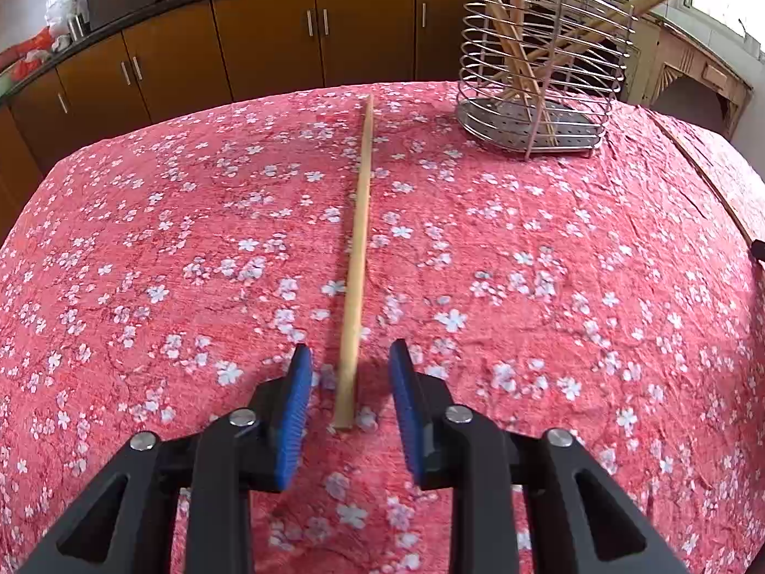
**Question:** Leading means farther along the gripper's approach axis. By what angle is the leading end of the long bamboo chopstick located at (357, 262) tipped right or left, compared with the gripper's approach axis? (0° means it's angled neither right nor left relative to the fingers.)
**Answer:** 6 degrees right.

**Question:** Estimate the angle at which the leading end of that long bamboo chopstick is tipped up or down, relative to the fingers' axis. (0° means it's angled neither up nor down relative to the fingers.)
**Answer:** 36 degrees up.

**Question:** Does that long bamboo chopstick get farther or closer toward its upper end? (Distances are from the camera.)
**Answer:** Farther.

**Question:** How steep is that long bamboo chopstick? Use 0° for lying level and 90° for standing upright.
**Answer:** 0 degrees.

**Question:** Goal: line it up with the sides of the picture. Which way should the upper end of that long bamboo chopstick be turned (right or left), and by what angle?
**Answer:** Turn it 5 degrees left.

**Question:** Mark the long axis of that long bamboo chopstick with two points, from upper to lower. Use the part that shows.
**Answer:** (371, 95) and (342, 428)

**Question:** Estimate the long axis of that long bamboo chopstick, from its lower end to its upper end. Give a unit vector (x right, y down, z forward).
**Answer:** (0.02, -0.82, 0.58)

